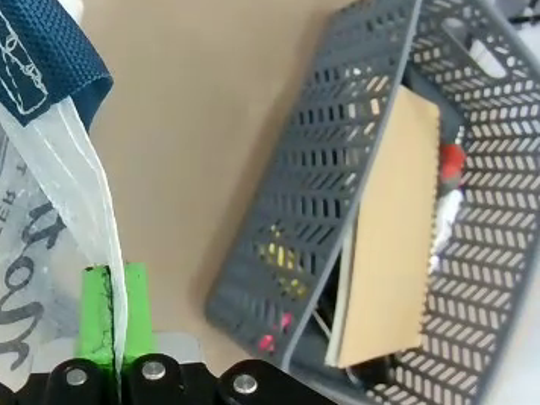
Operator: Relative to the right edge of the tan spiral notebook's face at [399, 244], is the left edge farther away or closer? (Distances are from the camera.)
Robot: Closer
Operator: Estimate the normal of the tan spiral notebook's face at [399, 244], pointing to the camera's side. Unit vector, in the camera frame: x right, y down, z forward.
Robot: (0.64, 0.06, -0.77)
